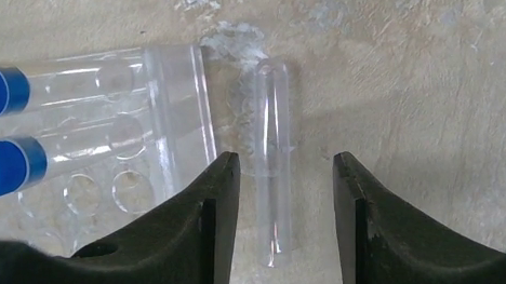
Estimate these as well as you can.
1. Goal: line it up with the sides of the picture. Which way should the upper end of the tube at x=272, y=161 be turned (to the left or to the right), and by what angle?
turn it 1° right
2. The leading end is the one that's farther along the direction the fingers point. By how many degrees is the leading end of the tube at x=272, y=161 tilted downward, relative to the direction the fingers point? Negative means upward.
-47
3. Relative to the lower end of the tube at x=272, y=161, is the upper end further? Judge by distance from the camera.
no
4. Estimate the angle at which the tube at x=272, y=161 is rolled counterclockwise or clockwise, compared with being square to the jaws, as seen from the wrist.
1° CCW
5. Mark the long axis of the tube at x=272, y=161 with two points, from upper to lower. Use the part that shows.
x=270, y=58 and x=275, y=267
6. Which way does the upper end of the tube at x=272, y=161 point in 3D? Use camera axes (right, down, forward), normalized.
x=-0.03, y=-0.98, z=-0.20
